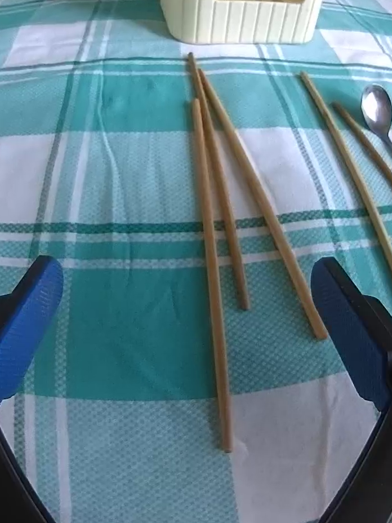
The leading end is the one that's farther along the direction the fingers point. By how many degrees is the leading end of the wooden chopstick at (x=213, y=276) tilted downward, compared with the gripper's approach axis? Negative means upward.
-34
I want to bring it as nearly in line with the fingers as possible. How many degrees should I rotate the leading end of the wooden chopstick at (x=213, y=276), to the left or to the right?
Turn it to the right by 3°
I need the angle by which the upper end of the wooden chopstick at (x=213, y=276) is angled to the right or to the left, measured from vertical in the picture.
To the left by 5°
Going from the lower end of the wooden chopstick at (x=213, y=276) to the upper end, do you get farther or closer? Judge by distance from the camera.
Farther
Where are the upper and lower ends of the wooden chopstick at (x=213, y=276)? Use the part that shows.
(x=194, y=98) and (x=228, y=451)
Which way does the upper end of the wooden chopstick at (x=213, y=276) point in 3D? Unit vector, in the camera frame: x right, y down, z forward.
(-0.07, -0.90, 0.43)
